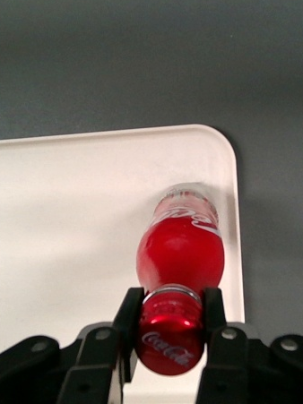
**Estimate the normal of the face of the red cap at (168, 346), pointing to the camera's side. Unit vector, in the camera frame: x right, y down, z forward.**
[-0.20, 0.26, -0.95]

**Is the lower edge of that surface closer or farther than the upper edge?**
farther

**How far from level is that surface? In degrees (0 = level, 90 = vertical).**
6 degrees

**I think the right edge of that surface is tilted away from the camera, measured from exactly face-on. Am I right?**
nope

